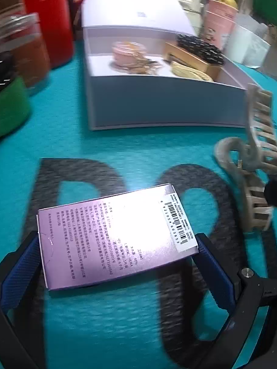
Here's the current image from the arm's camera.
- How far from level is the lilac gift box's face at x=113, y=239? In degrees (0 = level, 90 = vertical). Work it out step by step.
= Normal (right, down, forward): [0.14, -0.48, -0.87]
Up: [0.15, -0.51, -0.85]
Result: 2 deg
